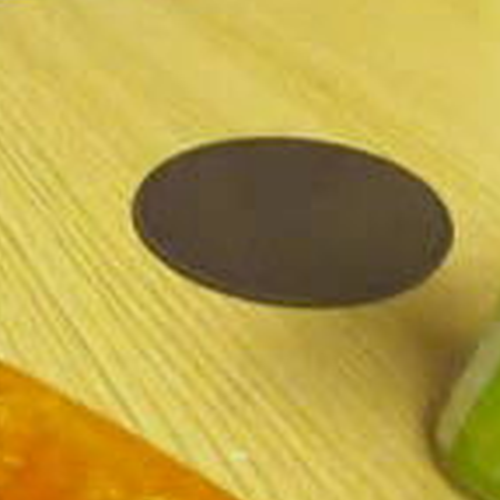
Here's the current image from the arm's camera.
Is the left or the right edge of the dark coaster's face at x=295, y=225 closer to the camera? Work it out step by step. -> Normal (right, down, forward): [0.12, -0.79, -0.60]
Result: the left edge
